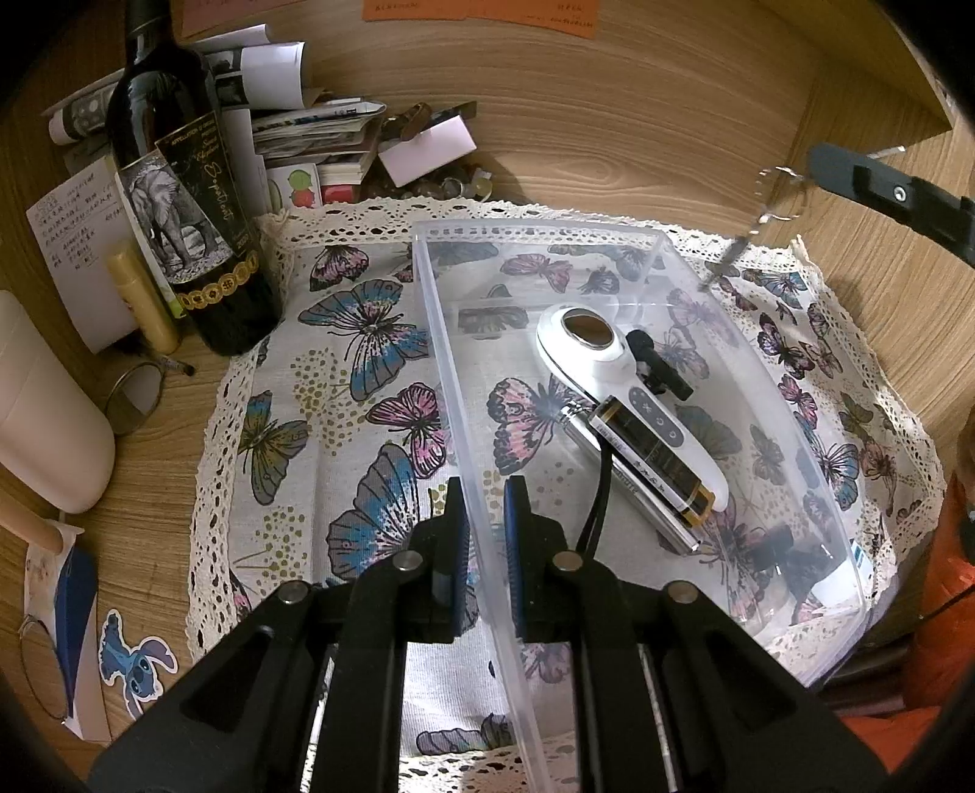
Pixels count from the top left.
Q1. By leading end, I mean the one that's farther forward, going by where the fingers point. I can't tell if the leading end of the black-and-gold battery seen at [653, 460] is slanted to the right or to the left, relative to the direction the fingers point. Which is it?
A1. Left.

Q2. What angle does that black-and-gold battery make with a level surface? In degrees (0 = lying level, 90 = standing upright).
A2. 1 degree.

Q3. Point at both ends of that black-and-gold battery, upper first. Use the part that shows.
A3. [598, 404] and [707, 516]

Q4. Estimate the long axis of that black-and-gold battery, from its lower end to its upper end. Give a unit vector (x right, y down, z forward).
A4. [-0.64, -0.68, 0.37]

